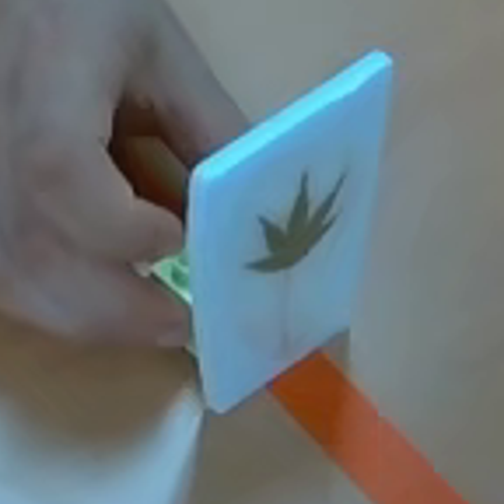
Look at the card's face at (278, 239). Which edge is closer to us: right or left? Left
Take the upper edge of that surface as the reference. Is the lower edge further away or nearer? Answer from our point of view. Further away
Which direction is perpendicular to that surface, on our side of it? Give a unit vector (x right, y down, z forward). [0.67, 0.57, -0.47]
